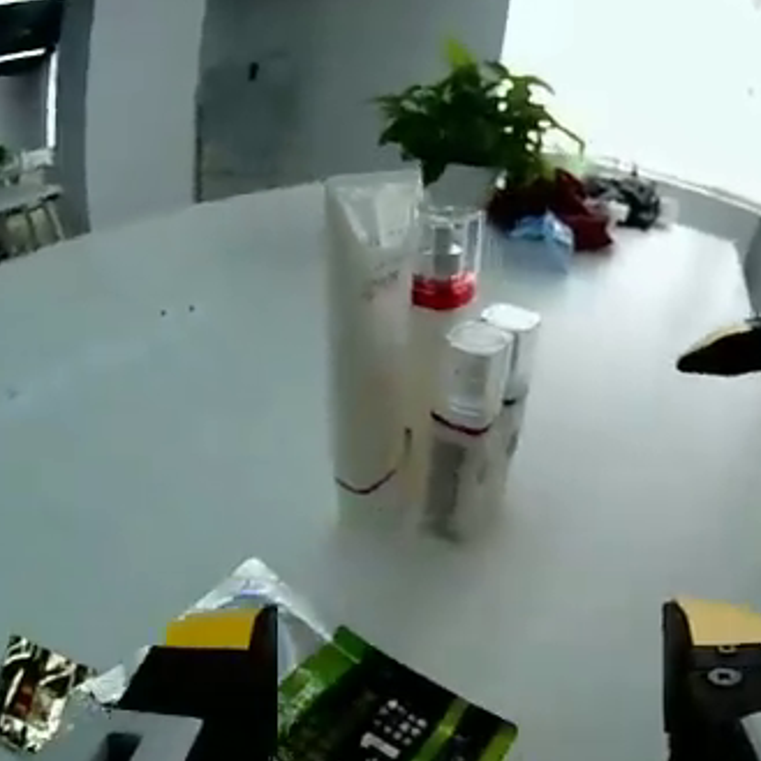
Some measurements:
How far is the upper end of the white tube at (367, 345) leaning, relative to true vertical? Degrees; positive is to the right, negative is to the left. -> -1
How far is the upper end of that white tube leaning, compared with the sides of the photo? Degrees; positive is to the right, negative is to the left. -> 1
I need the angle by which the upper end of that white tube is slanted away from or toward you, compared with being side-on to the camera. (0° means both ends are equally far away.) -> Toward by 30°.
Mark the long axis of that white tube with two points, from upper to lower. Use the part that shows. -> (374, 170) and (367, 521)
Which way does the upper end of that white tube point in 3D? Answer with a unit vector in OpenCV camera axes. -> (0.02, -0.86, -0.50)
